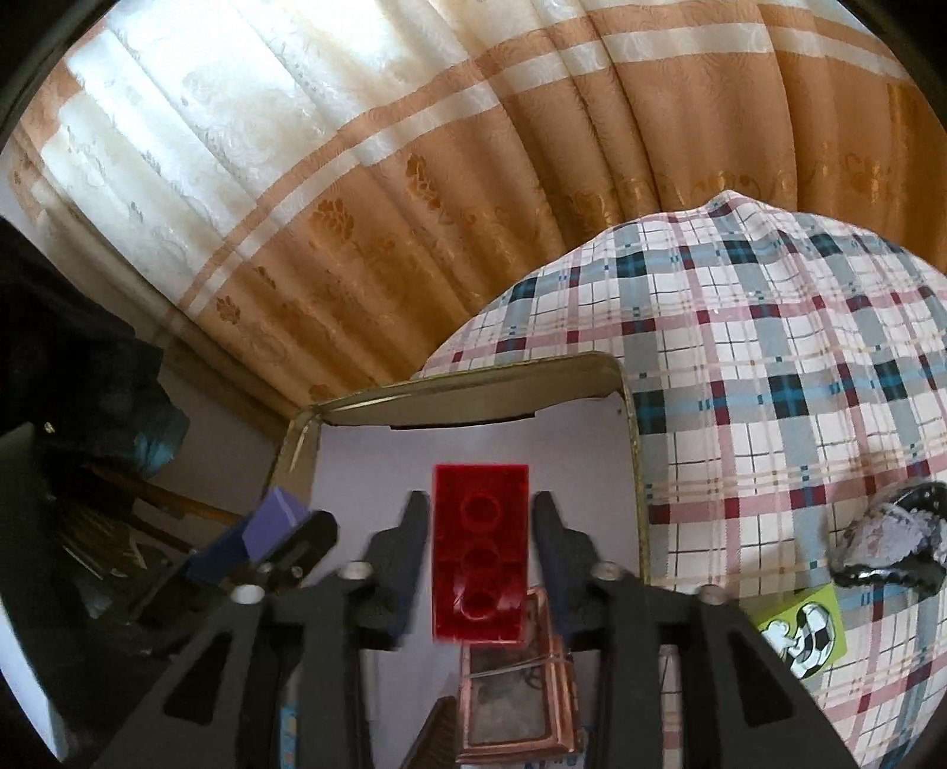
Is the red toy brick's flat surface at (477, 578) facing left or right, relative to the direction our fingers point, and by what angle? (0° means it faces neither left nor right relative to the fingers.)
left by 3 degrees
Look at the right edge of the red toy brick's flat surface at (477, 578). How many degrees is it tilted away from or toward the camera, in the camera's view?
toward the camera by 3 degrees
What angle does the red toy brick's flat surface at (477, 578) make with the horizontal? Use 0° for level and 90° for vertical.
32 degrees
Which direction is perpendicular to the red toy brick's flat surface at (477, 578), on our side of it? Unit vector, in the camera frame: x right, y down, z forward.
(-0.06, -0.23, -0.97)
